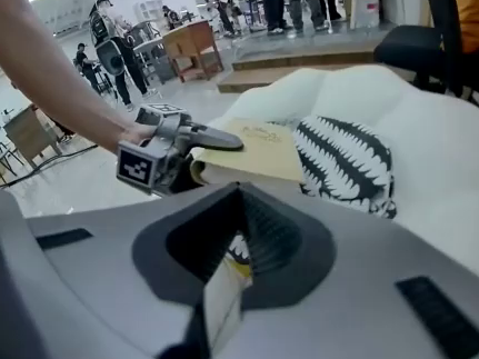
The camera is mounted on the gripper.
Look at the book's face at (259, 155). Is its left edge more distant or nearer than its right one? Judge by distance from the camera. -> nearer
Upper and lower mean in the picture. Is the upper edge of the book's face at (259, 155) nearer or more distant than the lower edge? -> more distant
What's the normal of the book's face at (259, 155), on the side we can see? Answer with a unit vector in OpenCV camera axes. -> x=0.16, y=-0.76, z=-0.63
